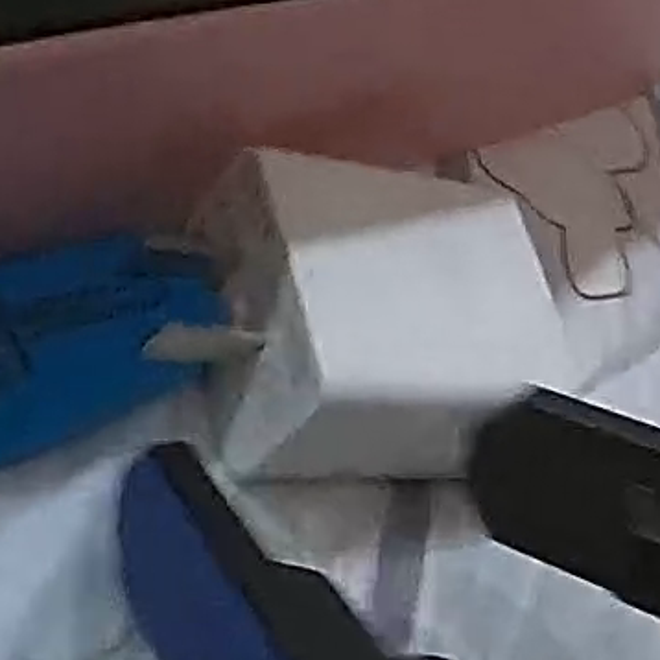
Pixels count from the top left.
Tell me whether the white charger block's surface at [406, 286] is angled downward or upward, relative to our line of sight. Upward
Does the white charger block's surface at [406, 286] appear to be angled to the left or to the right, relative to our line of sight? To the right
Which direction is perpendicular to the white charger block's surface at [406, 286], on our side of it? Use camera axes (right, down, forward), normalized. x=0.53, y=-0.50, z=-0.68
